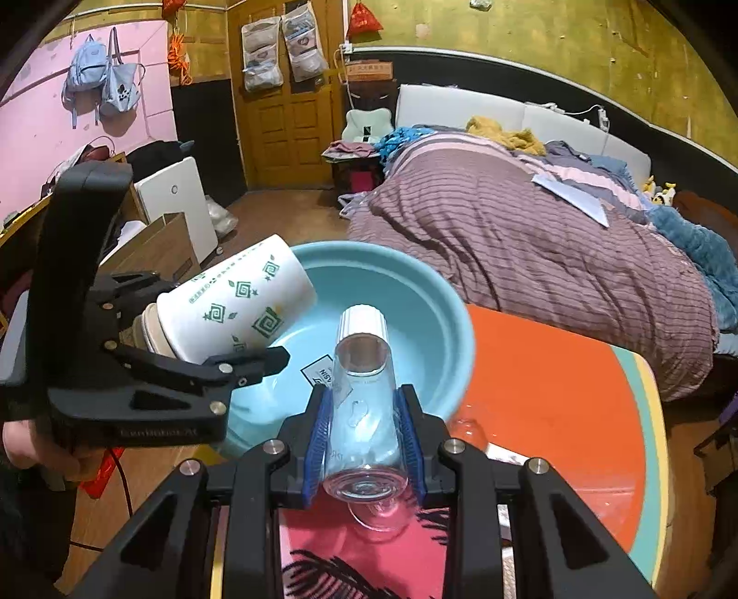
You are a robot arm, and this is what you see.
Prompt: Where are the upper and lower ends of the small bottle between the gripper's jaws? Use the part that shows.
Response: <363, 305> and <365, 503>

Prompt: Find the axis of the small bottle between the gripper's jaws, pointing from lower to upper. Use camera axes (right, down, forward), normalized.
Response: x=-0.02, y=-0.56, z=0.83

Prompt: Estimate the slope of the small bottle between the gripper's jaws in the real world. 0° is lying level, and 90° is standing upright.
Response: 7 deg

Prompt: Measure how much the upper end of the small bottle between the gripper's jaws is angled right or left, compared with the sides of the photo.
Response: Left by 1 deg

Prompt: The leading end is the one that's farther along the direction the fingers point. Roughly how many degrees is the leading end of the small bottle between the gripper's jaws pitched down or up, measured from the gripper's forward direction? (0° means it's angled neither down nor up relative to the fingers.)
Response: Up by 23 deg

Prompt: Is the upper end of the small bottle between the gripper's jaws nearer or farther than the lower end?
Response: Farther

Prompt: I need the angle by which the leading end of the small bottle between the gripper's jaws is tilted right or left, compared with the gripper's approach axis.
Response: 0 deg

